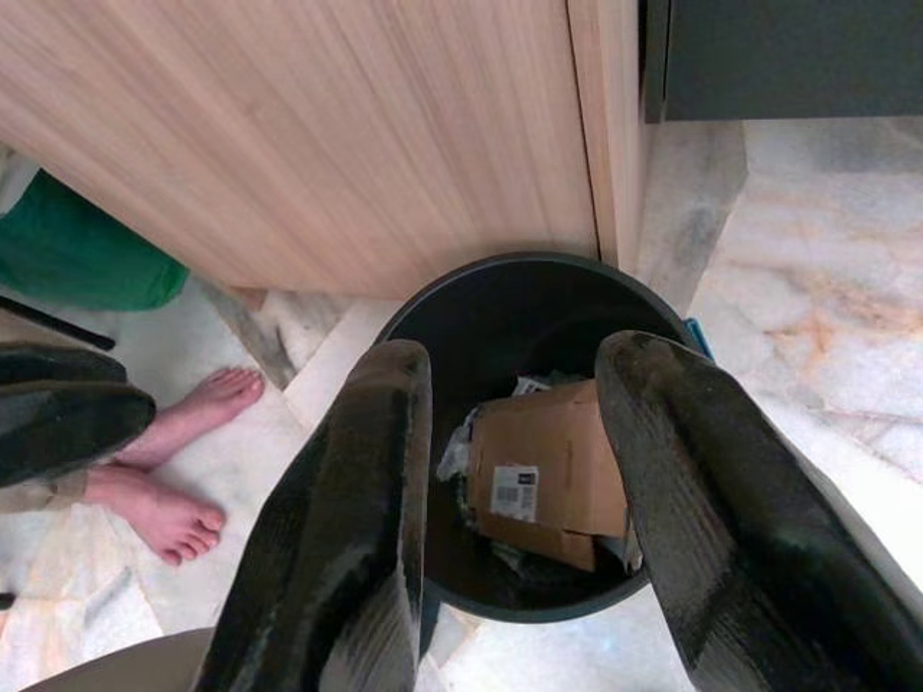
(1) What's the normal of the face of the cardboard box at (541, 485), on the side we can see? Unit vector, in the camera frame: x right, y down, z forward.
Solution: x=-0.85, y=-0.19, z=-0.49
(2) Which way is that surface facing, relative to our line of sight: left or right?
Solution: Left.
